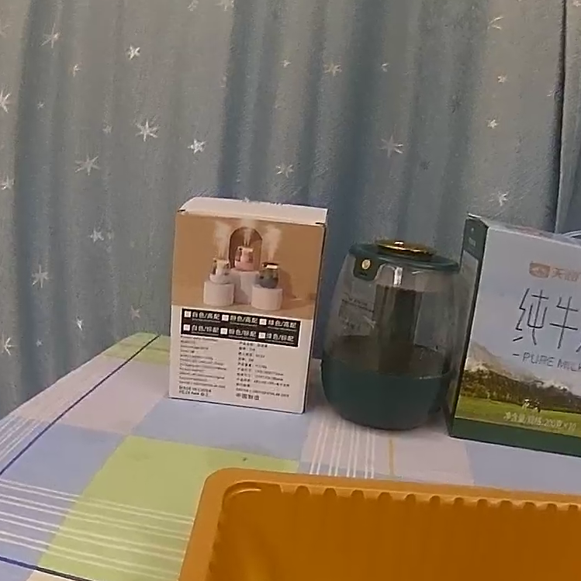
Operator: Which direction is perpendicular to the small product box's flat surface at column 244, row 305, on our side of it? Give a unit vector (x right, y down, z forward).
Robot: [-0.09, 0.19, -0.98]
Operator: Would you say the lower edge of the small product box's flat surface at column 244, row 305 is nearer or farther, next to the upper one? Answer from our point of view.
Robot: farther
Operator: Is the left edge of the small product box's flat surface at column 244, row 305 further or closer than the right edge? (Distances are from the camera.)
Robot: further
